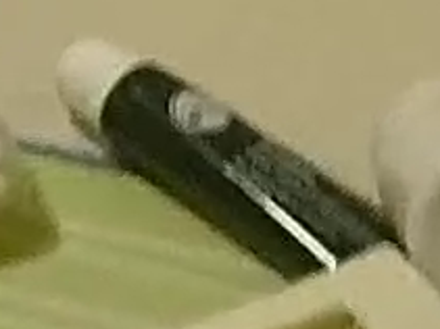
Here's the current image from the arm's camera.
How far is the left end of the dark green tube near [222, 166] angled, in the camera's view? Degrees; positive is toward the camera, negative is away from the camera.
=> -26
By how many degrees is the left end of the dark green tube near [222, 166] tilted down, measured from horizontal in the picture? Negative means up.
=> -33
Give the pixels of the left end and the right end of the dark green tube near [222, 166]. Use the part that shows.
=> [60, 65] and [382, 271]
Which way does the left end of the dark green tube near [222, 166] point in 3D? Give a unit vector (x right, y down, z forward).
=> (-0.76, -0.49, 0.43)
